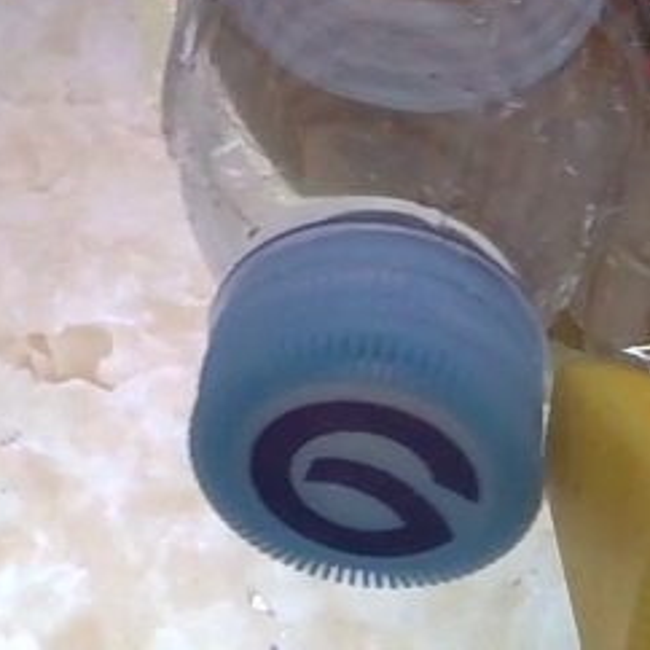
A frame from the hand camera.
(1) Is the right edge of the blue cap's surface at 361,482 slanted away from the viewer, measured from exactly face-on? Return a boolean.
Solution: False
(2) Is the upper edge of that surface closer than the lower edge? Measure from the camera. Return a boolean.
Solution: True
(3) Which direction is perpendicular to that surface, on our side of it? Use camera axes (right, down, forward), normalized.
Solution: x=-0.12, y=0.68, z=-0.72
